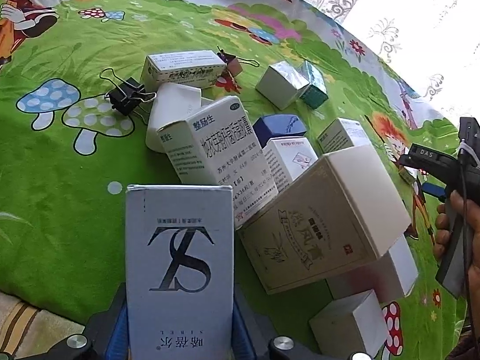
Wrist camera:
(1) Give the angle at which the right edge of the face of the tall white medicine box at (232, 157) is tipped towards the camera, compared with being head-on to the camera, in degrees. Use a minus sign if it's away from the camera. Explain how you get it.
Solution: Normal (right, down, forward): [0.63, -0.01, -0.78]
Result: -38
